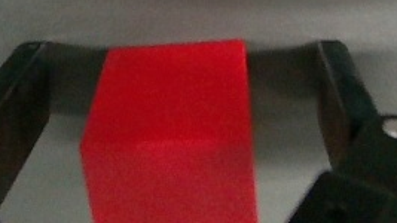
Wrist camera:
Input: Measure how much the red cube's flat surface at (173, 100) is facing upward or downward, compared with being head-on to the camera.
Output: 47° up
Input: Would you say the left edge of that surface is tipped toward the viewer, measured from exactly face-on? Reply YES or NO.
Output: NO
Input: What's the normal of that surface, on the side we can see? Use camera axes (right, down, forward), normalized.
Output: x=-0.08, y=-0.72, z=-0.69
